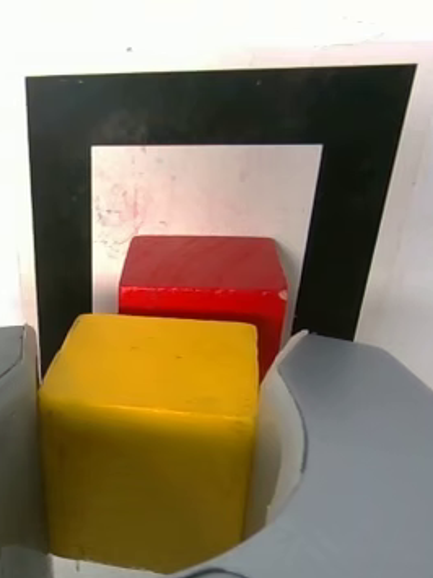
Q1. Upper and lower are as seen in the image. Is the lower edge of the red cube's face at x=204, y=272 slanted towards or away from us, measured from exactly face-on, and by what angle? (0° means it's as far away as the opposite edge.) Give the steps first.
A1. Normal (right, down, forward): [0.05, -0.90, -0.43]
Result: 66° towards

